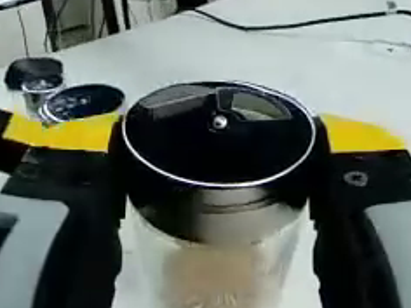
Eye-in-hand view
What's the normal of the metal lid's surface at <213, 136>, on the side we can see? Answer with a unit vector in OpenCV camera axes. (0.00, -0.70, -0.72)
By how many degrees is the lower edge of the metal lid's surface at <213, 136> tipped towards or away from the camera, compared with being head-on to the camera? Towards the camera by 47°.
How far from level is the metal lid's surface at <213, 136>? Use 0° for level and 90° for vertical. 11°.
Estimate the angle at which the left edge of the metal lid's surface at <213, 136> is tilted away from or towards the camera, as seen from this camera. Towards the camera by 1°.
